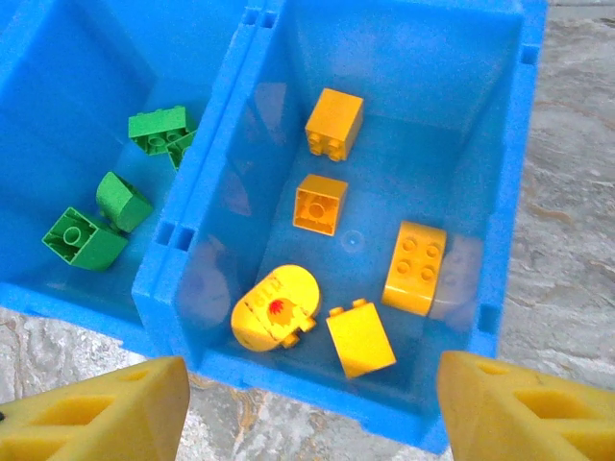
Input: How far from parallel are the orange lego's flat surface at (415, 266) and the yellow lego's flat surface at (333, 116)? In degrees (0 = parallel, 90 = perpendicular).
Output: 2°
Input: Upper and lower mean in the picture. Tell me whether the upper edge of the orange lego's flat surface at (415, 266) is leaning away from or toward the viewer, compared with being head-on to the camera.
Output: Away from the viewer
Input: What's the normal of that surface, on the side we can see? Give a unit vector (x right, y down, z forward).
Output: [-0.09, -0.29, -0.95]
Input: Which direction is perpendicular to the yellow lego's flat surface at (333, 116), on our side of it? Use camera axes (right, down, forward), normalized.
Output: [-0.10, -0.26, -0.96]
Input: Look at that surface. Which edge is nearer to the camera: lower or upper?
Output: The lower edge
